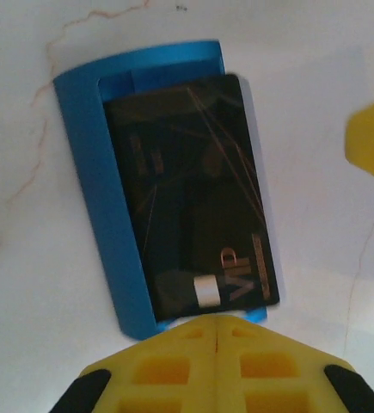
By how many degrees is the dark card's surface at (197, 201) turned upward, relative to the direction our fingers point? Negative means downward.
18
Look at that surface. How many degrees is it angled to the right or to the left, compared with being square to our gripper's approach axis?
0 degrees
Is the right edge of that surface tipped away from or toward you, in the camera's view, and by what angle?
Toward by 3 degrees
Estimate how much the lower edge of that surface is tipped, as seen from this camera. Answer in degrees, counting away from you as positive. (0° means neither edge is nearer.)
7
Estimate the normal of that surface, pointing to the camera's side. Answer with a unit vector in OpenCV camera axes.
(-0.08, 0.13, -0.99)
